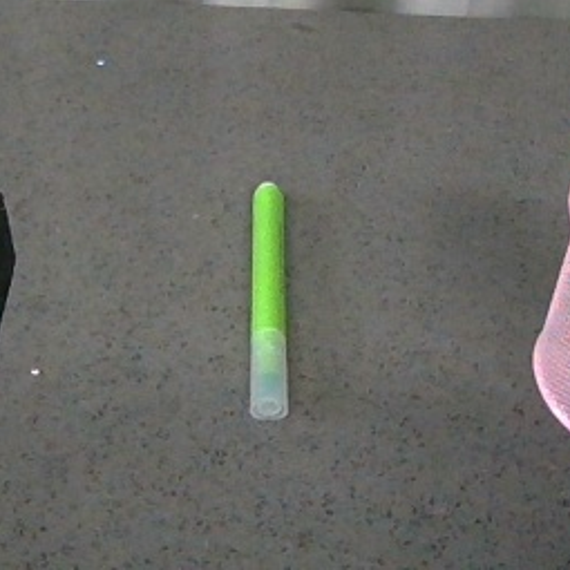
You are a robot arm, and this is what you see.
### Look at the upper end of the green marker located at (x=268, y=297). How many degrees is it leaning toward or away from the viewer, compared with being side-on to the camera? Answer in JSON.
{"direction": "away", "degrees": 41}

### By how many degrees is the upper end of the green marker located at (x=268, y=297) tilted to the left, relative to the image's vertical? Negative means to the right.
0

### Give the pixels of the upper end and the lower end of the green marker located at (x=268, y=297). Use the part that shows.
(x=268, y=182) and (x=269, y=419)

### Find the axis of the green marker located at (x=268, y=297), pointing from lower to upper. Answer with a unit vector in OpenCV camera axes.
[-0.02, -0.75, 0.66]

